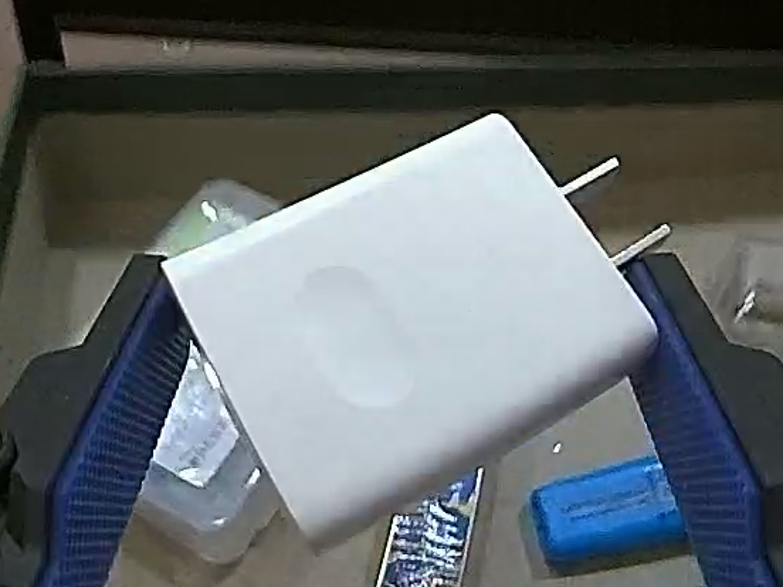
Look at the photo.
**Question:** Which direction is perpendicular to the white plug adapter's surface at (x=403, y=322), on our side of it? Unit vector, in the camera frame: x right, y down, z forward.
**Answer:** x=0.07, y=-0.38, z=-0.92

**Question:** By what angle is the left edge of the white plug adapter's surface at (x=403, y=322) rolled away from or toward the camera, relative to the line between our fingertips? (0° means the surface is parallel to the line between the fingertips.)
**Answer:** 4° toward

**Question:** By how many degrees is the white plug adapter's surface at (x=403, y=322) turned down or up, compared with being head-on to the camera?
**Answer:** 21° up

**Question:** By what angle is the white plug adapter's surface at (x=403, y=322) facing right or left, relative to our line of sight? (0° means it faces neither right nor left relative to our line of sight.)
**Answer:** 5° right

